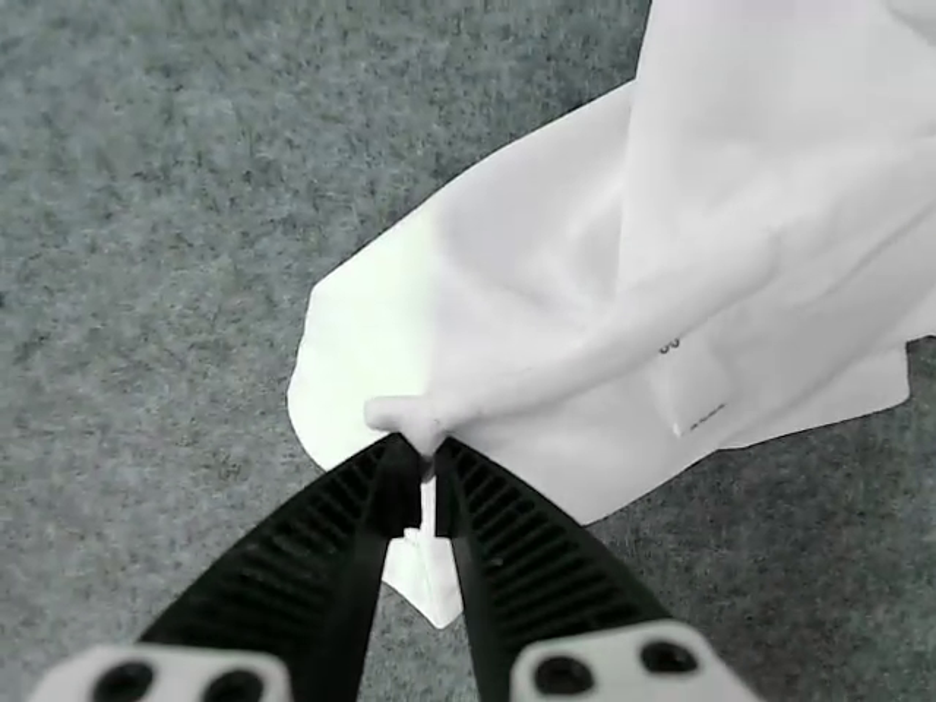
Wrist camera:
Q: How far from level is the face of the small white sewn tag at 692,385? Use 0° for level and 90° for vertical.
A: 12°
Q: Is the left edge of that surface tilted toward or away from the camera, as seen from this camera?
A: toward the camera
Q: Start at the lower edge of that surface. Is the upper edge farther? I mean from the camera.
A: no
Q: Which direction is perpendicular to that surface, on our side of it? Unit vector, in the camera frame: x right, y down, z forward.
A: [0.10, 0.39, -0.91]
